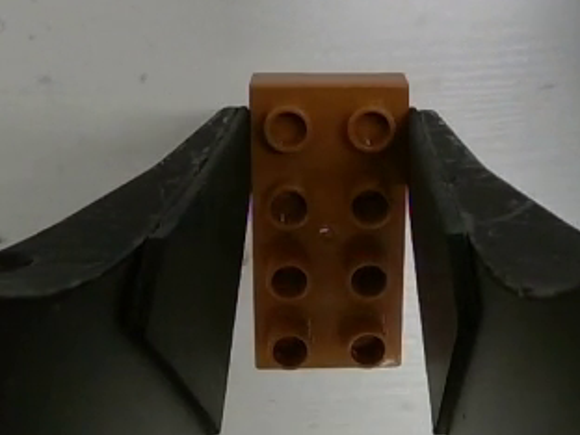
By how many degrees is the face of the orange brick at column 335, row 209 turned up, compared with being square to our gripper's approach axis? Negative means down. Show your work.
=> Normal (right, down, forward): x=-0.07, y=0.43, z=-0.90
Fingers: x=0.04, y=-0.90, z=0.43
Result: 39
